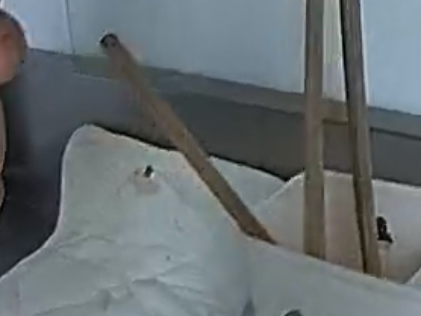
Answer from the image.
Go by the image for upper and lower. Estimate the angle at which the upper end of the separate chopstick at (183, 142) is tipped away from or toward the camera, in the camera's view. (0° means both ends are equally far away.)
16° toward
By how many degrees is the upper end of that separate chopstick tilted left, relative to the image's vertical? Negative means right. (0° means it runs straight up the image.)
38
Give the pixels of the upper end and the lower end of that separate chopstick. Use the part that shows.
(103, 36) and (267, 246)
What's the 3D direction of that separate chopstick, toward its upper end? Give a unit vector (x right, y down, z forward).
x=-0.60, y=-0.74, z=-0.31
